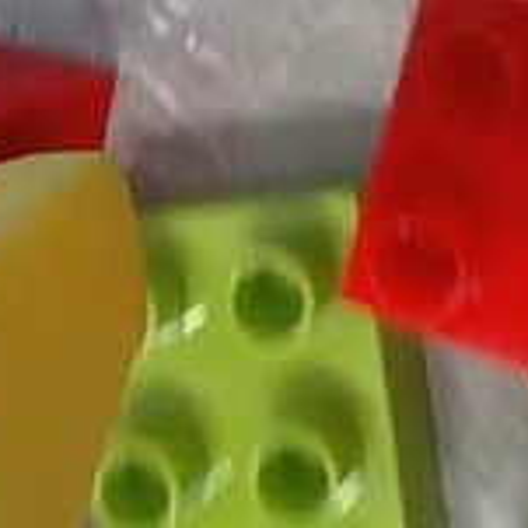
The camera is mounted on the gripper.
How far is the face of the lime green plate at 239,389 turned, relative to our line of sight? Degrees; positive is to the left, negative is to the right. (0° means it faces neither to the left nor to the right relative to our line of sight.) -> 29
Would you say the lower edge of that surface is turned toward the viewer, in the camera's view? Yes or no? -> no
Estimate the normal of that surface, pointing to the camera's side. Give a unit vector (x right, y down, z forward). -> [-0.44, 0.29, -0.85]
